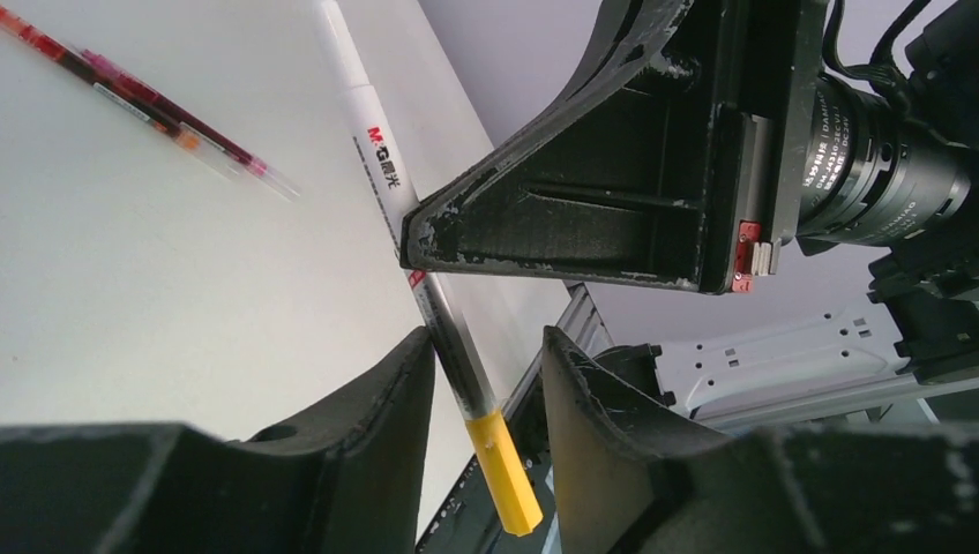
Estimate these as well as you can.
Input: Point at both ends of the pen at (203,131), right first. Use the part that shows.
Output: (298,194) and (81,50)
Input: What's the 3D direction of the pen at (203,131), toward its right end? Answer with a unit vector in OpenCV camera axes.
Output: [0.59, 0.45, 0.67]
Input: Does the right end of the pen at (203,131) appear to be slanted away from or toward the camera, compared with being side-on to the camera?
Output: away
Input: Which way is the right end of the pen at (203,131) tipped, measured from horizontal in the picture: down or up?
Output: down
